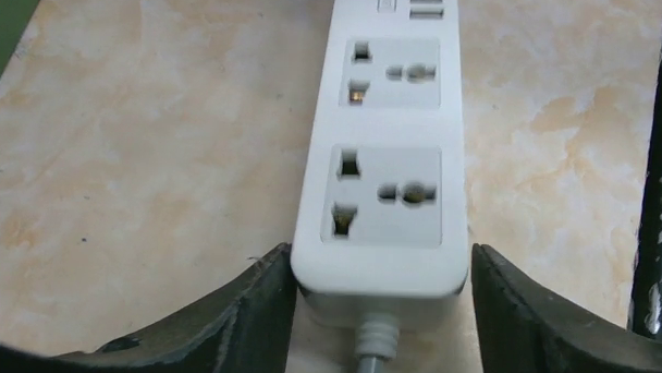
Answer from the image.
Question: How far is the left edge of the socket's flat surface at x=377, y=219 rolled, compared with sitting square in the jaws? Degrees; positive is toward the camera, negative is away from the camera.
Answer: -1

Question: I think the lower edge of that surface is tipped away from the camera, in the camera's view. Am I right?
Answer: no

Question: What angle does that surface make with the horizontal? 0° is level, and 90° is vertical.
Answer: 7 degrees

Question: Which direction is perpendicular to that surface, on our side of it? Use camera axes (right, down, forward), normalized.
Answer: (-0.11, -0.53, -0.84)

